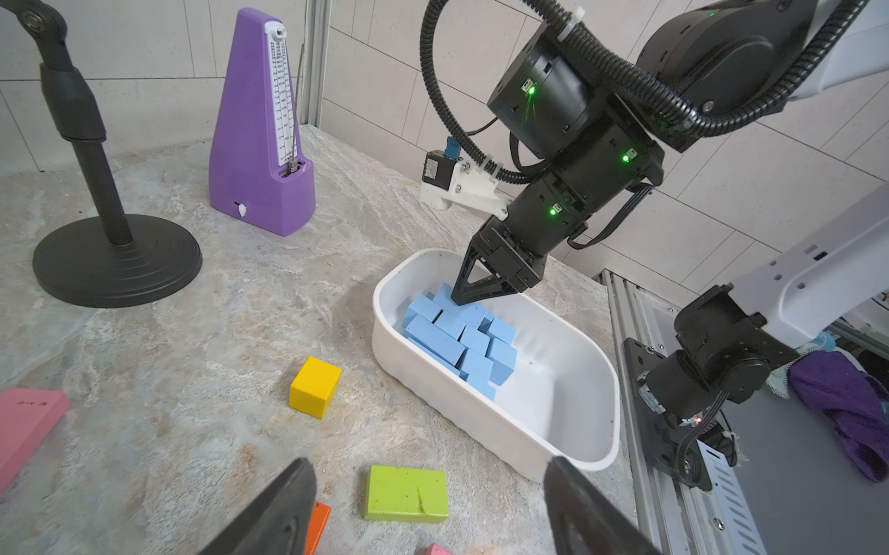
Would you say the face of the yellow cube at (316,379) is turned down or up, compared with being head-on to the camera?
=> Up
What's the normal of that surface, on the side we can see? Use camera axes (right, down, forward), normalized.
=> x=0.33, y=-0.72, z=-0.60
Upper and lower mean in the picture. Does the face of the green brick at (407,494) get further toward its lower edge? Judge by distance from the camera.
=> No
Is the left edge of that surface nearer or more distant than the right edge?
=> Nearer
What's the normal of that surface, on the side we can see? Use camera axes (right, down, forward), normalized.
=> x=0.35, y=-0.75, z=-0.57
